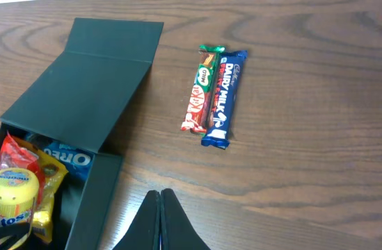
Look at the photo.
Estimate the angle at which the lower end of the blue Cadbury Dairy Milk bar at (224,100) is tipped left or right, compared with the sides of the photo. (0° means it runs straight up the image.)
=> 11 degrees left
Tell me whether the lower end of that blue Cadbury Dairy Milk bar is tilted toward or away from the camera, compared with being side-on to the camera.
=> Toward the camera
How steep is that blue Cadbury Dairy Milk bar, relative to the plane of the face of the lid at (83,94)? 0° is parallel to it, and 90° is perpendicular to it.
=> 25 degrees
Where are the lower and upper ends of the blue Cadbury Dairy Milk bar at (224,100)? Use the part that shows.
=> (215,148) and (234,49)
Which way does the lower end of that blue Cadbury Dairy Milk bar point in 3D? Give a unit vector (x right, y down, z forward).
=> (-0.20, 0.97, -0.16)
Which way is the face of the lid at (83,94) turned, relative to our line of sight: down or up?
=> Up
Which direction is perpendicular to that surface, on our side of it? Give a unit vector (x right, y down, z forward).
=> (-0.06, -0.58, -0.81)
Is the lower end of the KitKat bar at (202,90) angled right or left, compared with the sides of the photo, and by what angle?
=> 12 degrees left
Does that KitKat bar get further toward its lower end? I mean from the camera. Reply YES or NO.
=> NO
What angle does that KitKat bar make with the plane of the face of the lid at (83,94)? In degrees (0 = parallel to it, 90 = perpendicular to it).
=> 26 degrees
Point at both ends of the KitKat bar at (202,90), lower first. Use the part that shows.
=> (193,132) and (212,44)
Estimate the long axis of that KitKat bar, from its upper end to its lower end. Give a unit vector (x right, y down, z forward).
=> (-0.21, 0.97, -0.14)
